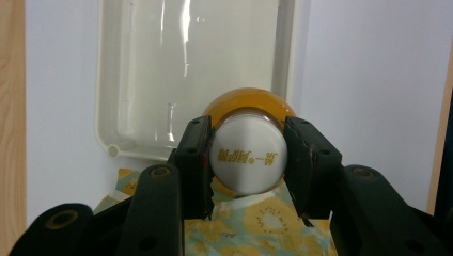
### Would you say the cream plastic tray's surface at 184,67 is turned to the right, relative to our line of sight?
No

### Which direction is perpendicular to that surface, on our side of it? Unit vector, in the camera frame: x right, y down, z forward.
[-0.12, 0.08, -0.99]

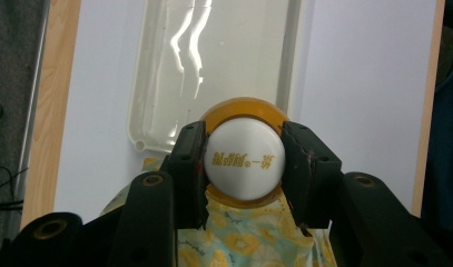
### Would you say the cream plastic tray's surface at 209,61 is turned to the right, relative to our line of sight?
No

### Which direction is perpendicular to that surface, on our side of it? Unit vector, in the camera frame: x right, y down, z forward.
[-0.13, -0.02, -0.99]

